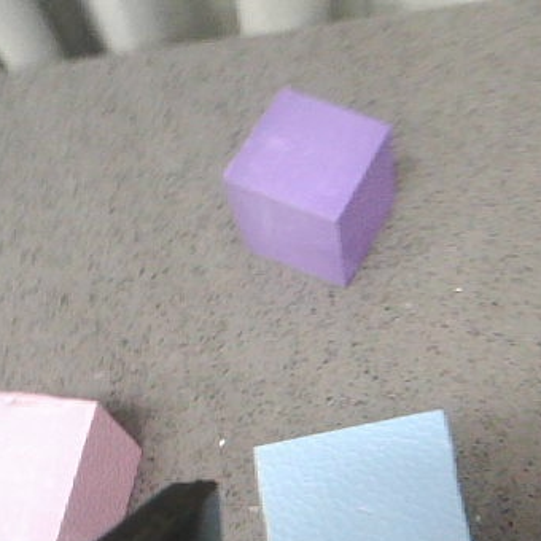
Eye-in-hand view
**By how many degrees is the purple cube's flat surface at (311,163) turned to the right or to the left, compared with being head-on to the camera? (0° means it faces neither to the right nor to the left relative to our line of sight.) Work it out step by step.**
Normal (right, down, forward): [-0.15, -0.51, -0.85]
Result: 7° left

